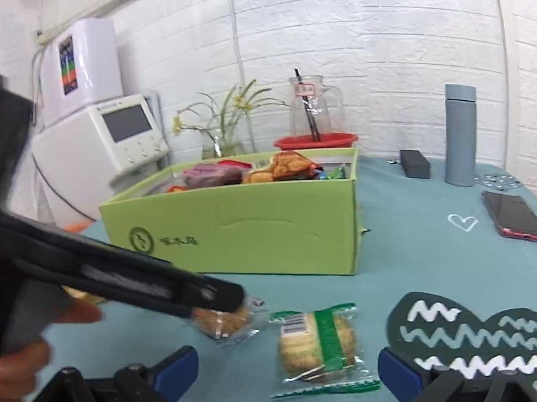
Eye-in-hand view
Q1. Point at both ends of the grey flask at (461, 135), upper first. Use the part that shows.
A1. (460, 85) and (459, 186)

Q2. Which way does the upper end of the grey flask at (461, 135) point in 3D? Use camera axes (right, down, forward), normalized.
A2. x=-0.14, y=-0.95, z=-0.28

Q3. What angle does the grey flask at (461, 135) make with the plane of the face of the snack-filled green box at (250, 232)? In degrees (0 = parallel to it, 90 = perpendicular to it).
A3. 2 degrees

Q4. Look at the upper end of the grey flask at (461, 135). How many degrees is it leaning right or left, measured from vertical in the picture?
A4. 0 degrees

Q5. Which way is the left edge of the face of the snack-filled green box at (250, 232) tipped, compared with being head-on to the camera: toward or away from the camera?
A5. Away from the camera

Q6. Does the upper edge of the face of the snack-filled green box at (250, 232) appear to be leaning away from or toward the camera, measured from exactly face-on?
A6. Toward the camera

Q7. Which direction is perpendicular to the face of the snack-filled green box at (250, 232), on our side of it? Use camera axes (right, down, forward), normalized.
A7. x=-0.29, y=0.34, z=-0.89

